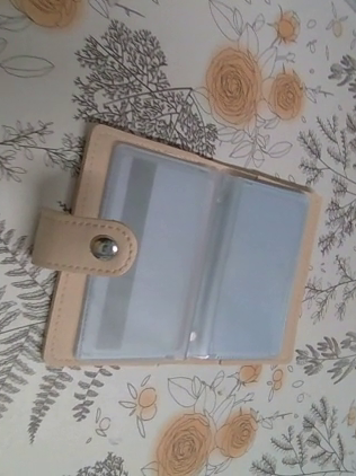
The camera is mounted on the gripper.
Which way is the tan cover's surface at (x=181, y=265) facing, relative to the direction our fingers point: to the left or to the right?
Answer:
Right.
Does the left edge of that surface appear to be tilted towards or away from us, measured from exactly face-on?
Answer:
Towards.
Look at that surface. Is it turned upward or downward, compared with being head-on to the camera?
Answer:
Down.
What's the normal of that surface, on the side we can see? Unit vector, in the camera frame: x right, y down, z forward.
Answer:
[0.56, 0.16, -0.81]
